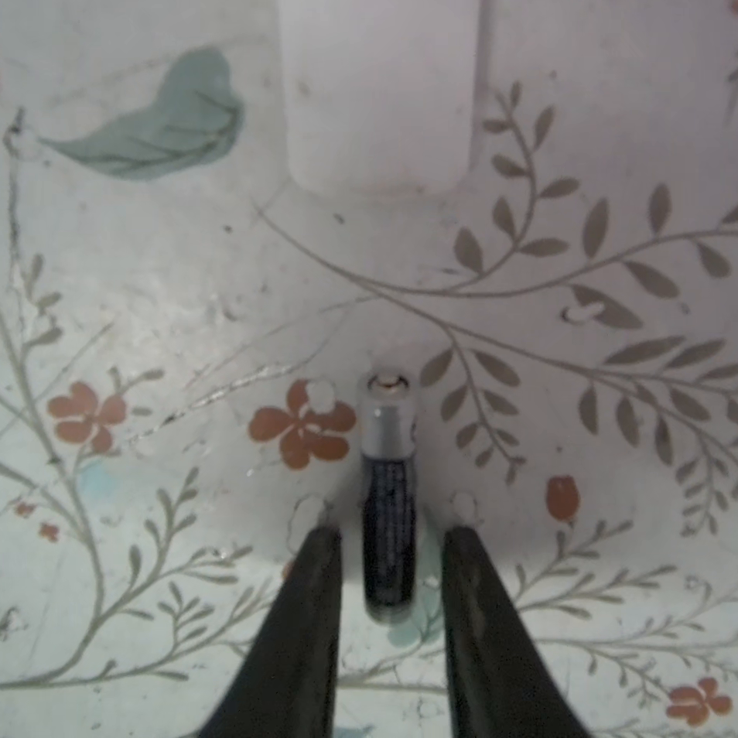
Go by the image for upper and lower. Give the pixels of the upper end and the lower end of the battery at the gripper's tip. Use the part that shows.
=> (388, 368) and (389, 624)
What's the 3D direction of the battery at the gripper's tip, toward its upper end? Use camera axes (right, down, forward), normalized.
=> (-0.02, -0.92, -0.40)
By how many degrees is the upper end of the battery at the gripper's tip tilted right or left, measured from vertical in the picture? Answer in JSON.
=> {"direction": "none", "degrees": 0}
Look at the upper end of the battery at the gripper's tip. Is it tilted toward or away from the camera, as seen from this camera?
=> Toward
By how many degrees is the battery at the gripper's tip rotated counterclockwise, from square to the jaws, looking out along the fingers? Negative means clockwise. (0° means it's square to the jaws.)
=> 0
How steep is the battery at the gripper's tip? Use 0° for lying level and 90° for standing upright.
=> 6 deg
